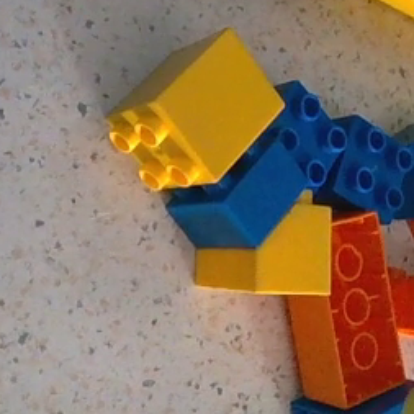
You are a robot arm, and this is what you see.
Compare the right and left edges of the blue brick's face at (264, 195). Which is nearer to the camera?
The left edge

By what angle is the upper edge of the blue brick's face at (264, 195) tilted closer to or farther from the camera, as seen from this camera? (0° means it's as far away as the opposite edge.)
6 degrees farther from the camera

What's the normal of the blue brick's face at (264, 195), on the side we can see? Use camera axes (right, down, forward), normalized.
x=0.57, y=-0.07, z=-0.82

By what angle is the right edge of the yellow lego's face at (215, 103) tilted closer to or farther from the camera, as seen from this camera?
36 degrees farther from the camera

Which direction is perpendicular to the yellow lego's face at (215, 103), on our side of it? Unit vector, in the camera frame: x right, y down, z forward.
x=0.57, y=-0.05, z=-0.82

